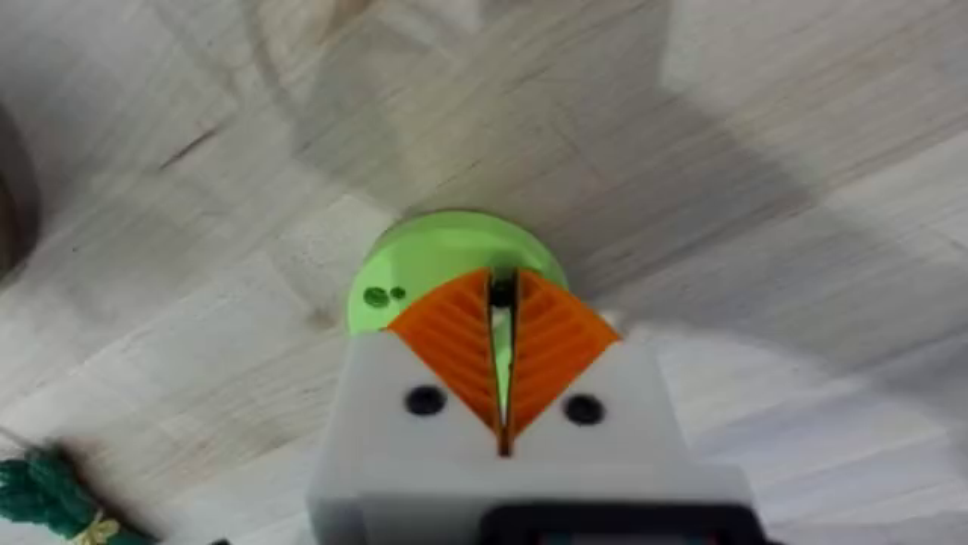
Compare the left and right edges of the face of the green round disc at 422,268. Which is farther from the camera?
left
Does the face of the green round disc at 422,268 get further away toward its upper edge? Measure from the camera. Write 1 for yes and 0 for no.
0
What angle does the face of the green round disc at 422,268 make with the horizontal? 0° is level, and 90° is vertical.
3°
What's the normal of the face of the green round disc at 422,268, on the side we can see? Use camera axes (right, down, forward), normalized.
(-0.08, 0.48, -0.87)
